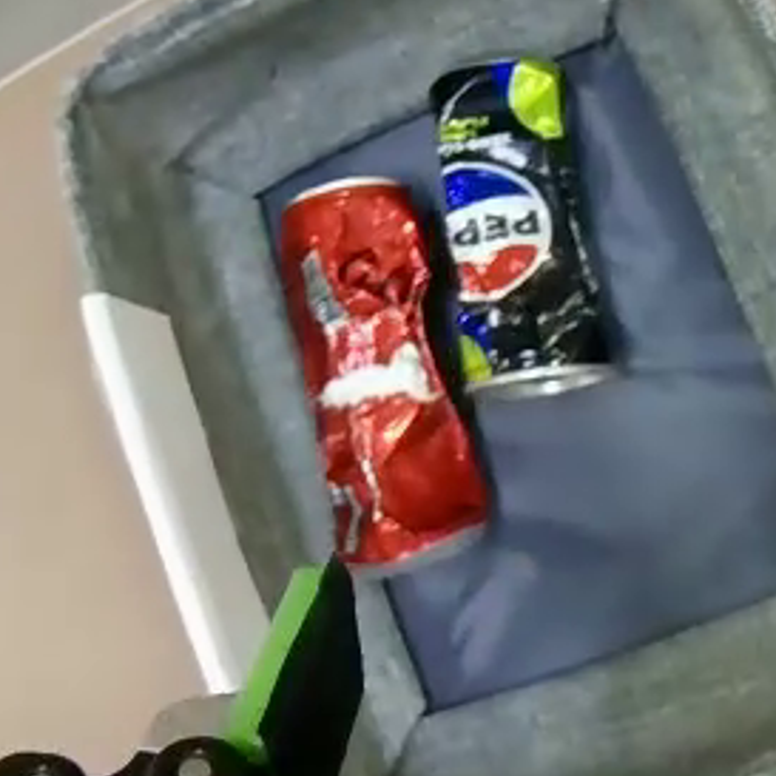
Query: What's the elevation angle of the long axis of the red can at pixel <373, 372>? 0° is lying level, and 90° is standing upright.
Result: 1°
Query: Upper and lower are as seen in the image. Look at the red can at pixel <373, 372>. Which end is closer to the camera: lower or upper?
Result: Lower
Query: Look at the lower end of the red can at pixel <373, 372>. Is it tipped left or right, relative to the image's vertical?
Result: Right
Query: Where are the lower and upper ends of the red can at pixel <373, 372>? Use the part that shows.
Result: <421, 560> and <329, 182>
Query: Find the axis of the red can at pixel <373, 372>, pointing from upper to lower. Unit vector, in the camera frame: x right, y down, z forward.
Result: [0.23, 0.95, -0.19]
